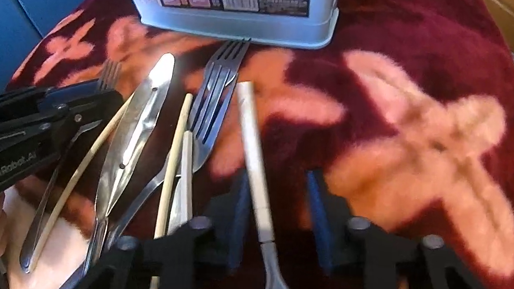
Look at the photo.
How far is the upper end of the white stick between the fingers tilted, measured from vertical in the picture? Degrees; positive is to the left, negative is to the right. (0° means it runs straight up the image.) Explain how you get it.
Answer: Ends: upper (243,82); lower (268,242)
Result: 9
